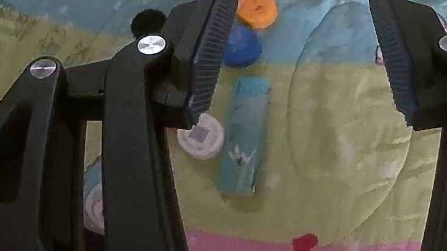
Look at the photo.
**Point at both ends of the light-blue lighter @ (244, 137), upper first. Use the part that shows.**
(253, 75) and (235, 197)

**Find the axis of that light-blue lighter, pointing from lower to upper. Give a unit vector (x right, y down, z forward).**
x=0.19, y=-0.95, z=0.24

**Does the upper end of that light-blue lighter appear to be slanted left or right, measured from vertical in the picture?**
Right.

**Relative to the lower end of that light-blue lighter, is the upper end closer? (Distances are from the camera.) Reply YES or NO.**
NO

